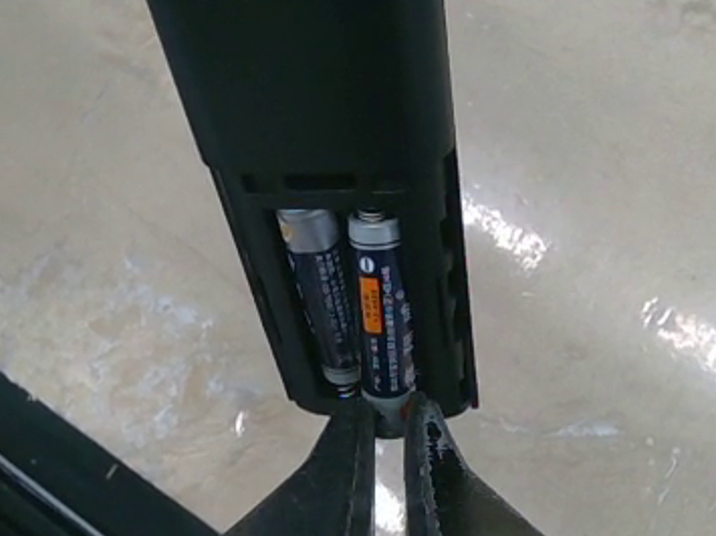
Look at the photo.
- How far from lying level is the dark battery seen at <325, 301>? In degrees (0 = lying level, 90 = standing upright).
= 52 deg
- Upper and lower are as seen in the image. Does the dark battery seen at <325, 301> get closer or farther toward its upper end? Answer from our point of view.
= closer
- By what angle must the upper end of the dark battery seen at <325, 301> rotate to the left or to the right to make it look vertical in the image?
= turn it 13 deg to the right
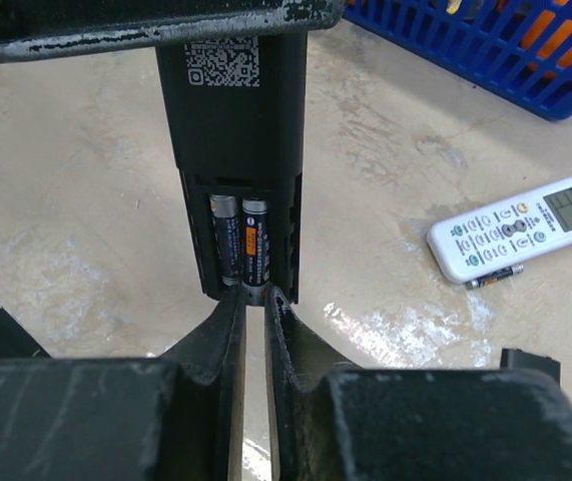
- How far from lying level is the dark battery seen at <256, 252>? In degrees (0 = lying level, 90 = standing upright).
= 52 deg
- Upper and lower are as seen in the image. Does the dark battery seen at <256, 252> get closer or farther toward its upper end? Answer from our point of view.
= closer
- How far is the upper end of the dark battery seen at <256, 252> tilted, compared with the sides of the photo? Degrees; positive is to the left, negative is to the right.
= 0
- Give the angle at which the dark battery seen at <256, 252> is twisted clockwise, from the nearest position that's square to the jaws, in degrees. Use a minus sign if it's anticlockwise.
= 0
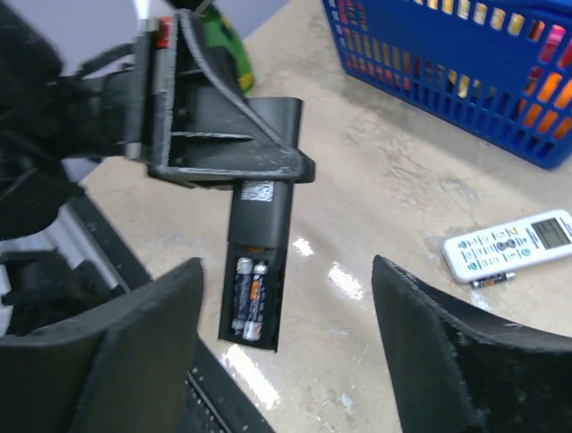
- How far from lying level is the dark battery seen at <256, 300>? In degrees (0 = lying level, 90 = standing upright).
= 22 deg
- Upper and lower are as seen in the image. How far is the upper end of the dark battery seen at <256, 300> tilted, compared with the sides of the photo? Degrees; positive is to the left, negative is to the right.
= -8
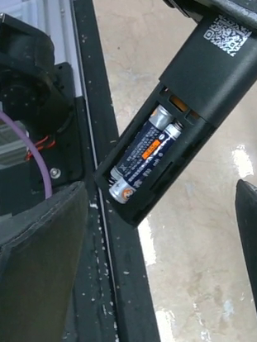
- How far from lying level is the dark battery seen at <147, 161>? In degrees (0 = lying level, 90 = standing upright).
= 25 deg
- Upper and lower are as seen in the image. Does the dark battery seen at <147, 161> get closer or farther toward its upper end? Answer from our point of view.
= closer
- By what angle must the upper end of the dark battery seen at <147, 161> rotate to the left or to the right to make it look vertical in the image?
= turn it 40 deg to the left
